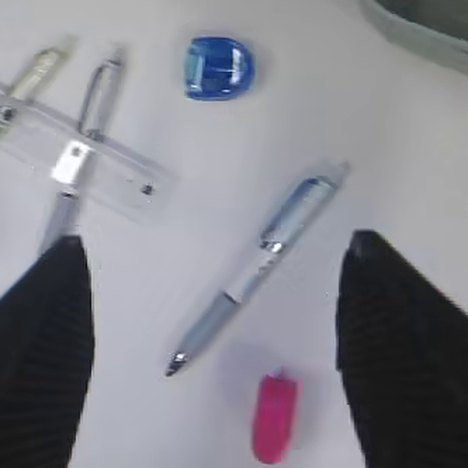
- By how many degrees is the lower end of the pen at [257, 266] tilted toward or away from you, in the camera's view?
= 5° away from me
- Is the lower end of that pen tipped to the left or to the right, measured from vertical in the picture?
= to the left
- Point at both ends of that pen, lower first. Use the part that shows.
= [170, 378] and [339, 160]
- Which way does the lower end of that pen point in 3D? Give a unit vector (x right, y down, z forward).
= (-0.62, 0.78, 0.07)
